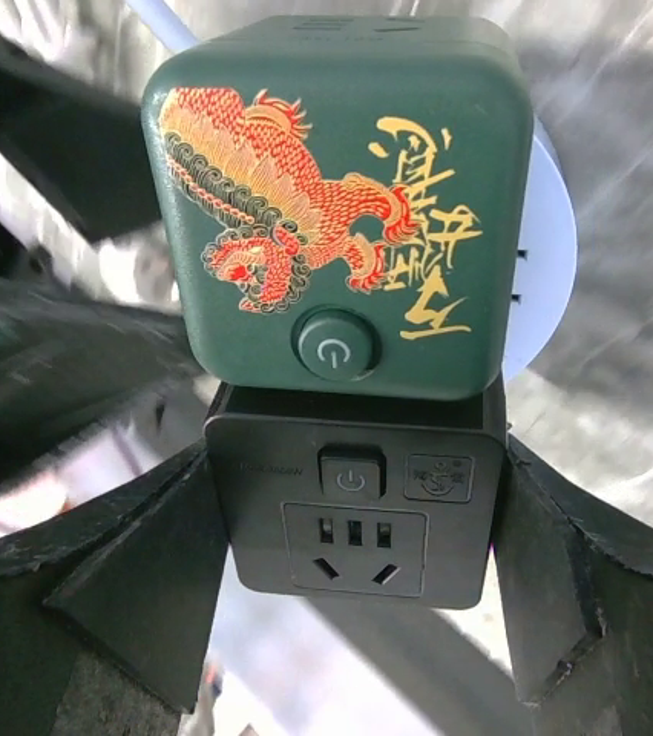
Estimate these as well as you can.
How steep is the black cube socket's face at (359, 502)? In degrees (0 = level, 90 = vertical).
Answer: 35°.
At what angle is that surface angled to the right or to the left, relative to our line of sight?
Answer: 10° left.
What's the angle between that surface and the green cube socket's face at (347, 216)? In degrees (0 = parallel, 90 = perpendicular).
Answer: 3°.
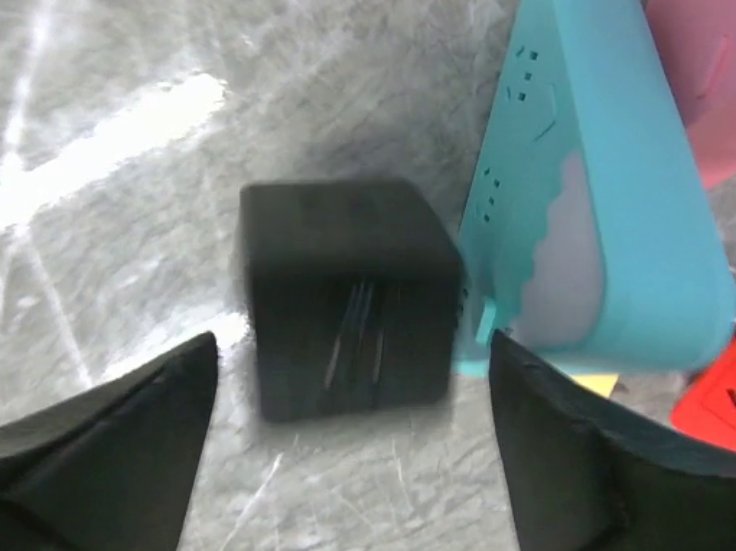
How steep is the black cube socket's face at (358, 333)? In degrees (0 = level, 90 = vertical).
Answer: 6°.
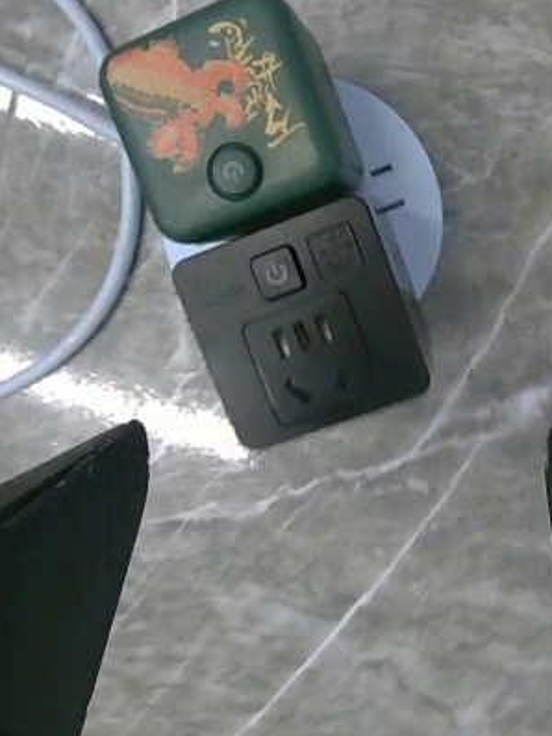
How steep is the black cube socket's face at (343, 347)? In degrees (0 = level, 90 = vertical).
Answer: 1°.
